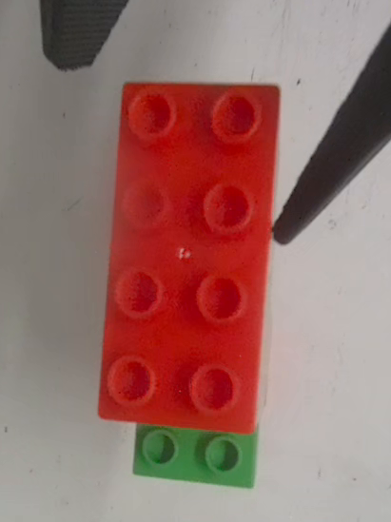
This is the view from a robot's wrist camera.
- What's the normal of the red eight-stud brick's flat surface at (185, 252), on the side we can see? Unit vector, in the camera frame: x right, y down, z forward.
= [-0.12, -0.10, -0.99]
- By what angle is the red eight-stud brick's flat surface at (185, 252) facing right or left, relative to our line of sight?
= Left by 8°
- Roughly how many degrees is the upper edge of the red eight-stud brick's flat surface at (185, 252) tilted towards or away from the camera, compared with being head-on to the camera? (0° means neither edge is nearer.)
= Away by 6°
